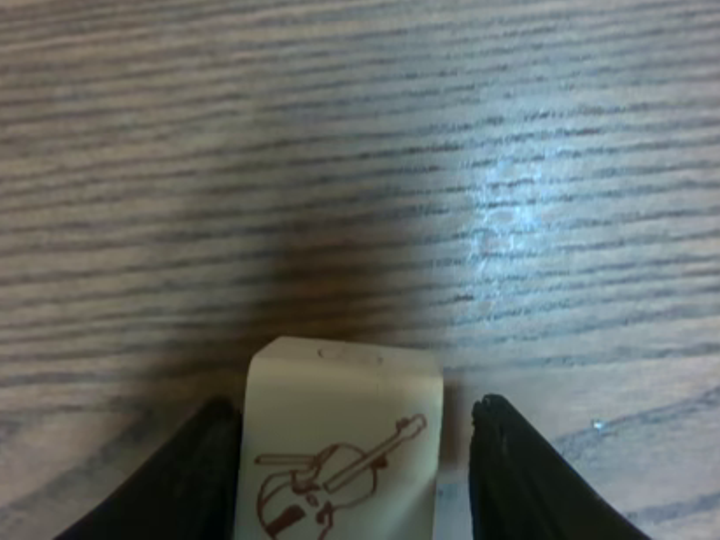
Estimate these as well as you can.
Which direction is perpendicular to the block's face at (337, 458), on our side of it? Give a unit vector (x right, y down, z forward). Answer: x=-0.02, y=0.02, z=-1.00
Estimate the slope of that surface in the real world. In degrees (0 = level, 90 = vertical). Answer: 2 deg
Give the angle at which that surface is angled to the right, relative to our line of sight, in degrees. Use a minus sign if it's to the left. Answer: -3
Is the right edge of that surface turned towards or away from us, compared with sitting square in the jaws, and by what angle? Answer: towards by 2 deg
